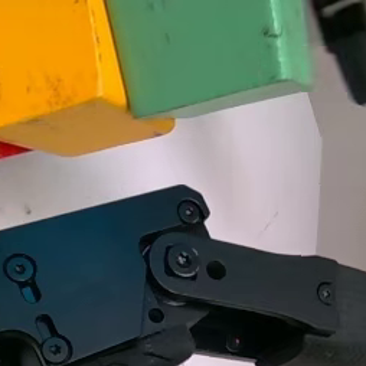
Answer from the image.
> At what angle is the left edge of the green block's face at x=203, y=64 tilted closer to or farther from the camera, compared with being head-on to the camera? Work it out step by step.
Normal (right, down, forward): x=-0.38, y=0.09, z=-0.92
Result: 20 degrees farther
